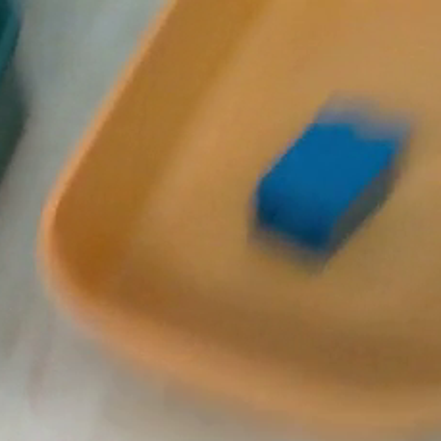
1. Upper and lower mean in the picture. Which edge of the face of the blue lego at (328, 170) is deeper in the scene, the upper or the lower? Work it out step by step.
Normal (right, down, forward): [-0.05, -0.56, -0.83]
Result: upper
